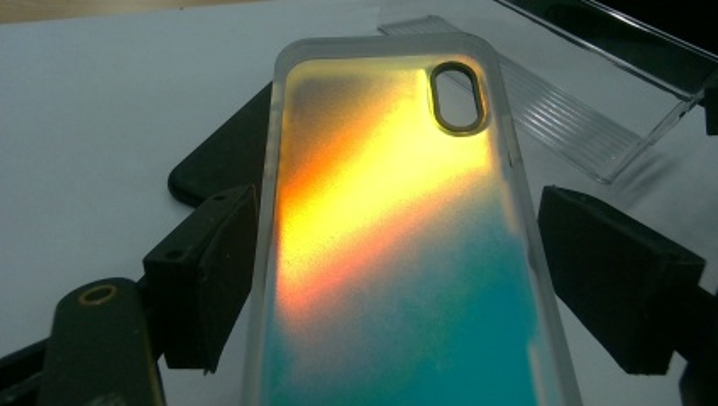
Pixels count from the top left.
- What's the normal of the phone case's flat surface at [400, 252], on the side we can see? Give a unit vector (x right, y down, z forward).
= x=-0.06, y=-0.41, z=-0.91
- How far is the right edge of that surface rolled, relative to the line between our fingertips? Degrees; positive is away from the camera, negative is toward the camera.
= -3
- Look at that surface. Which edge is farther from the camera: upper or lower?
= The upper edge.
